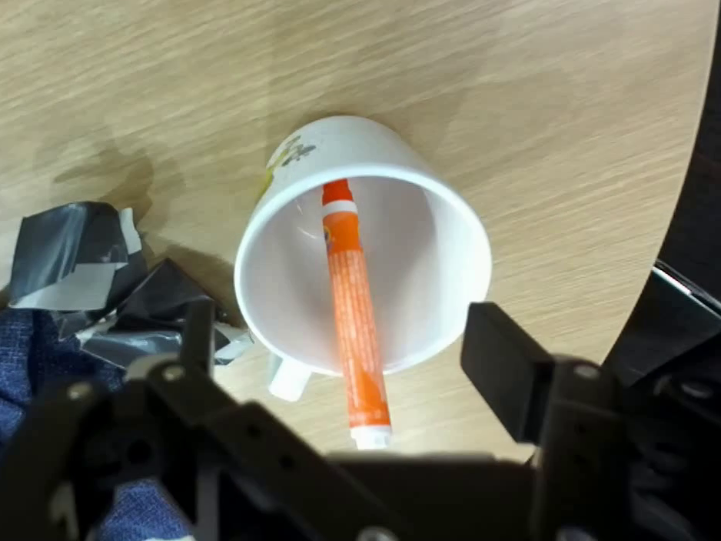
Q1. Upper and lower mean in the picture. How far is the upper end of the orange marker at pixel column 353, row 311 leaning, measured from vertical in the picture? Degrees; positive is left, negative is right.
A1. 9

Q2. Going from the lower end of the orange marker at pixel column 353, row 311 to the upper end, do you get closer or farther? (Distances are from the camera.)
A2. farther

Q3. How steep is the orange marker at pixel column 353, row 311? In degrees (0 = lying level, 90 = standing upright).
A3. 53°

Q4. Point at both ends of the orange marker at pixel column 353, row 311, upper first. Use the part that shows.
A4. column 333, row 181 and column 375, row 448

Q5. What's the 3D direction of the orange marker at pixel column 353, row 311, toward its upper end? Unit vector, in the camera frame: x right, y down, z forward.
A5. (-0.15, -0.93, 0.33)

